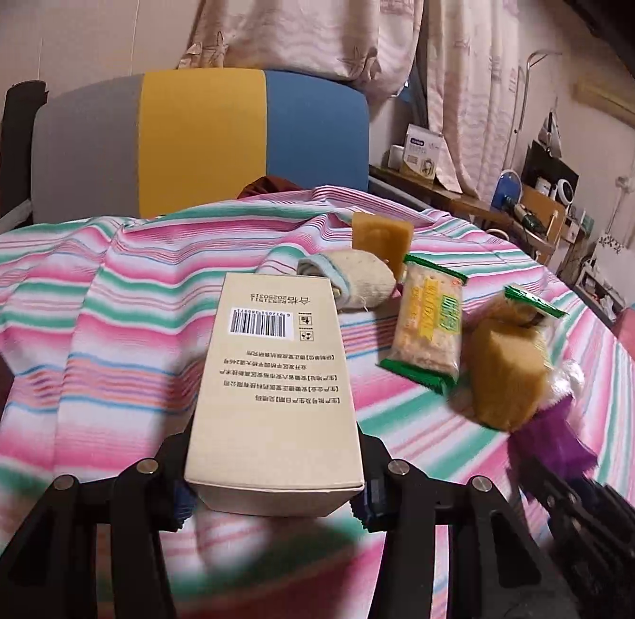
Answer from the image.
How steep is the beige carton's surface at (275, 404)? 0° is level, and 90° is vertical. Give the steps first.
Normal (right, down, forward): x=0.19, y=-0.75, z=-0.63
Up: x=0.20, y=-0.79, z=-0.58
Result: 4 degrees
